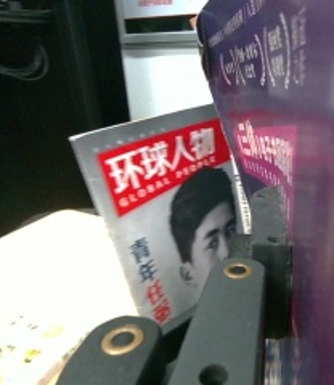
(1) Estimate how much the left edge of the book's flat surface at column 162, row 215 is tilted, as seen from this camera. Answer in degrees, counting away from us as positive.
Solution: -45
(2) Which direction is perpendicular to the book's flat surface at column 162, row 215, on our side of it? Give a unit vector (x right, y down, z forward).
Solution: x=0.72, y=-0.01, z=-0.70
